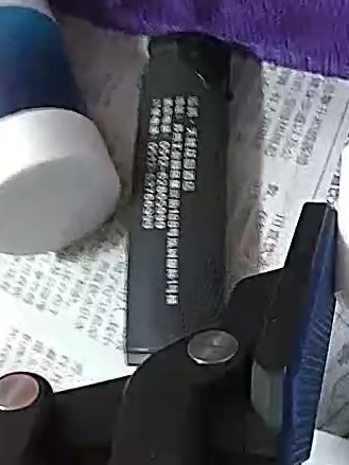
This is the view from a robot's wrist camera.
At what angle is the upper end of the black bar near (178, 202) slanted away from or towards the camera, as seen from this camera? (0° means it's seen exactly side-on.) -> away by 20°
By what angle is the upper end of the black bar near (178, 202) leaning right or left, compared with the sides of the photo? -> right by 3°
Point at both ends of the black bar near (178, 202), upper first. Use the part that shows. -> (191, 36) and (175, 368)
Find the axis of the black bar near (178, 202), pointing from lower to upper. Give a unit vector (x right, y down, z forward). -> [0.06, -0.96, 0.28]
